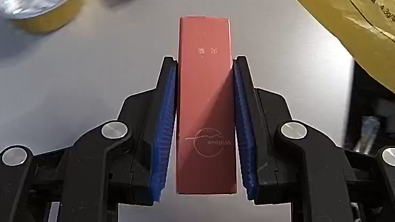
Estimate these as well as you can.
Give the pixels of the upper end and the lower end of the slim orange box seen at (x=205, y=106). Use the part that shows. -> (x=204, y=16) and (x=207, y=195)
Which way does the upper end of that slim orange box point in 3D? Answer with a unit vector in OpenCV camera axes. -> (-0.01, -0.99, 0.14)
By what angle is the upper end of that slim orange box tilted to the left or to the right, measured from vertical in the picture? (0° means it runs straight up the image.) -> 1 deg to the left
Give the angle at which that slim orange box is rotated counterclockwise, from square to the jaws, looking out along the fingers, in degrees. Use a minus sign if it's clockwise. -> 1
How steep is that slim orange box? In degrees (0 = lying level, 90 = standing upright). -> 11 deg
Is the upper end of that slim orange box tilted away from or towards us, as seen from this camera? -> away from us
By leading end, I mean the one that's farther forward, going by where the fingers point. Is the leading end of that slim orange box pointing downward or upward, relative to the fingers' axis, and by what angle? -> 47 deg upward
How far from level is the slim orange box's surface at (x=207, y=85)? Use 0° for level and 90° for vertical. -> 10 deg
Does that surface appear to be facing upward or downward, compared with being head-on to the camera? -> upward
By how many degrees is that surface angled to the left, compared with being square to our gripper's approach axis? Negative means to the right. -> -5
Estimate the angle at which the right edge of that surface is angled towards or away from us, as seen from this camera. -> 5 deg away from us
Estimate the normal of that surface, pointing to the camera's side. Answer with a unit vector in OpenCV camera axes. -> (0.05, -0.17, -0.99)
